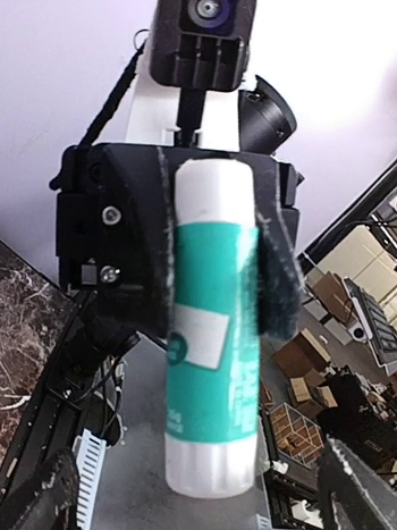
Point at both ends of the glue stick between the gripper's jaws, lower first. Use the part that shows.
(214, 498) and (213, 159)

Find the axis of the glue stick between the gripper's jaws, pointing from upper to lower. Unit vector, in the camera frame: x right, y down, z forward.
x=0.01, y=0.99, z=-0.12

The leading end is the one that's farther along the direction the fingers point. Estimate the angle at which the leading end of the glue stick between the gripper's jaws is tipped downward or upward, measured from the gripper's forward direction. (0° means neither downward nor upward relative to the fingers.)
58° up

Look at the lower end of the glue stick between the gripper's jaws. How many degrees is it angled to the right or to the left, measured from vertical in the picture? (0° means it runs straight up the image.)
0°

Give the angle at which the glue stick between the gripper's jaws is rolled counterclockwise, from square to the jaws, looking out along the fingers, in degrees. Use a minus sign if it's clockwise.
-1

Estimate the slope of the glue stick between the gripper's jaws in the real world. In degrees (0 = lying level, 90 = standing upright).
39°

